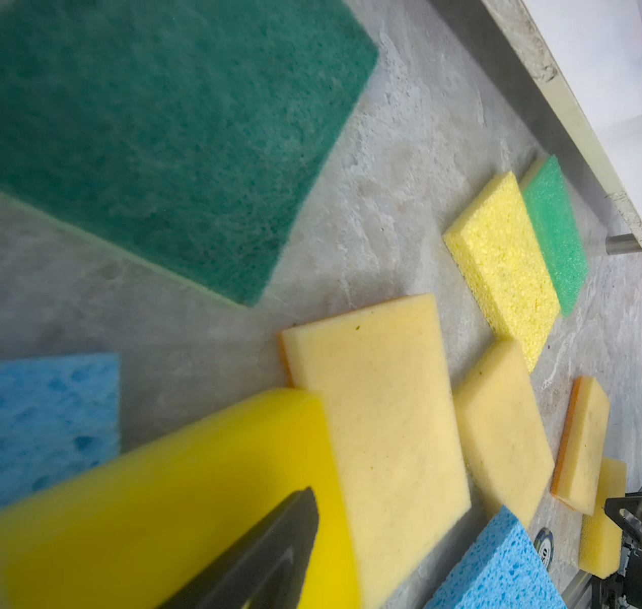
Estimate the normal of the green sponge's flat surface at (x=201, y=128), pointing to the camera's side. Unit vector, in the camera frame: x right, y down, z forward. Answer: (0.47, -0.02, -0.88)
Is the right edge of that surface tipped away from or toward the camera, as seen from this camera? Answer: Away
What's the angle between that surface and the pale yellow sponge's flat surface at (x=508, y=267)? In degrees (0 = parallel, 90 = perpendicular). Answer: 1°
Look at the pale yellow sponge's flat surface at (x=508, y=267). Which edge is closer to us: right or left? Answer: Left
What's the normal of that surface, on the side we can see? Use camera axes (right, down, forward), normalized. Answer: (0.46, -0.01, -0.89)
